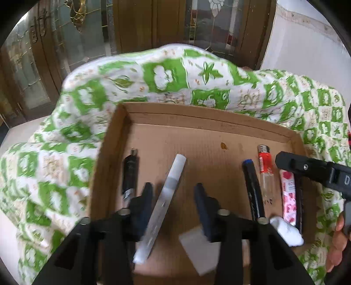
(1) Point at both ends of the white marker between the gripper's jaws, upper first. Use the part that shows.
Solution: (182, 155) and (137, 265)
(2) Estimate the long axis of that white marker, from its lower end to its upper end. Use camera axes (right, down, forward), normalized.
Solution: [0.34, -0.79, 0.50]
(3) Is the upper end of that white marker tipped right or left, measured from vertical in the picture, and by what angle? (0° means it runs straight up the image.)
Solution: 22° right.
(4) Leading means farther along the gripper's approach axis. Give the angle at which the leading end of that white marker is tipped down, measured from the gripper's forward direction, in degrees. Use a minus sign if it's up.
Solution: -46
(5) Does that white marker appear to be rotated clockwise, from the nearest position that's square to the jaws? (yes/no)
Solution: Yes.
